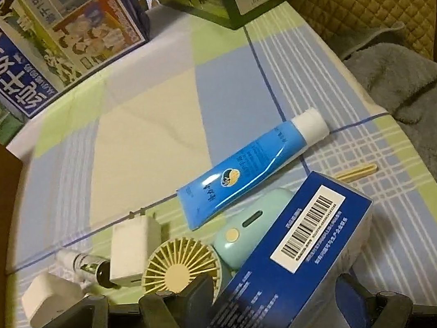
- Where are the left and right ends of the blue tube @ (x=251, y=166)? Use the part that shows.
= (x=180, y=215) and (x=323, y=119)
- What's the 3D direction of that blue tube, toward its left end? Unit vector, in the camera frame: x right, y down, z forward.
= x=-0.78, y=0.55, z=0.29
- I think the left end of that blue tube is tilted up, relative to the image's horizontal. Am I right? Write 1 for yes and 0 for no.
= 0
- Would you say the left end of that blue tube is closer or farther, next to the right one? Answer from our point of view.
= Farther
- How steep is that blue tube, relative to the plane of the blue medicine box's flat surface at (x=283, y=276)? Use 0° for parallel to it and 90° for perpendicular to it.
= 13 deg
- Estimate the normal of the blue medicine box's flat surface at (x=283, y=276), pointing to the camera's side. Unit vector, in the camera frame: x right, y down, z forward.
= x=-0.37, y=-0.54, z=-0.76
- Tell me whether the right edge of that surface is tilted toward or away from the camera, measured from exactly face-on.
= Toward the camera
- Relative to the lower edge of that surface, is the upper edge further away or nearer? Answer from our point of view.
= Further away
